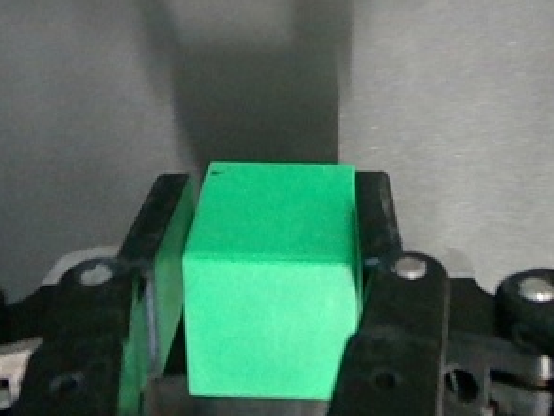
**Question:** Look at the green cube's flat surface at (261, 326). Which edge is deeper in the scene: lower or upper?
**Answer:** lower

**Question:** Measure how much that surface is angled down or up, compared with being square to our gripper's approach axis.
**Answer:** down by 5°

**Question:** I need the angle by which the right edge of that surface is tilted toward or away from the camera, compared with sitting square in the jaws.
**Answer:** toward by 3°

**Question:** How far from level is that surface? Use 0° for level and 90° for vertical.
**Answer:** 6°

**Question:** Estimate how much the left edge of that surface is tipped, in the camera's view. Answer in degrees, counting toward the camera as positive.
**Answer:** -9

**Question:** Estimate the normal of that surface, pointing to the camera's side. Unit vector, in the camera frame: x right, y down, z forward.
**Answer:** [-0.11, 0.48, -0.87]

